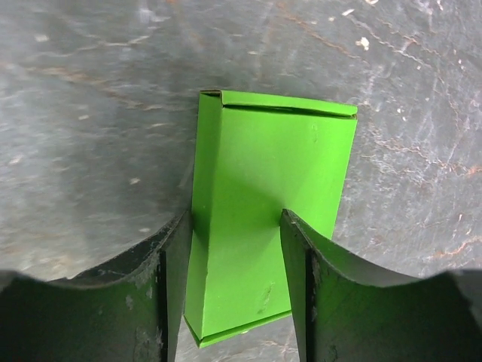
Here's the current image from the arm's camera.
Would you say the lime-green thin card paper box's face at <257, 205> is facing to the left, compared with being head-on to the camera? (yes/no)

No.

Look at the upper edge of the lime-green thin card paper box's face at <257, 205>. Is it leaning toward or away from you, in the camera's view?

Toward.

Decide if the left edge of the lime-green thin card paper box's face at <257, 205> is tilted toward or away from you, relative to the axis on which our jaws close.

Toward.

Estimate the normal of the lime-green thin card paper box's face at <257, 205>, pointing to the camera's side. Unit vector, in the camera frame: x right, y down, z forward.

x=0.51, y=0.30, z=-0.80

